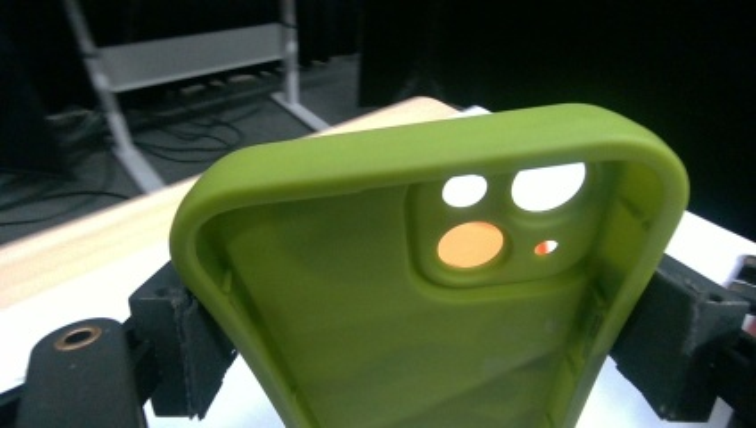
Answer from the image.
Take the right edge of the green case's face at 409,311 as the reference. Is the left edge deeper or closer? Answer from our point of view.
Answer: Closer.
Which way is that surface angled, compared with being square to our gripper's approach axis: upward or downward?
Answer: Downward.
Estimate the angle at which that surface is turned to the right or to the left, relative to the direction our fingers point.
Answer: 4 degrees to the right.
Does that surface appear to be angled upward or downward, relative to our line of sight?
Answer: Downward.
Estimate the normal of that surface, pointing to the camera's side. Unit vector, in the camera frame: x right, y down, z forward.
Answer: (0.07, 0.51, -0.86)
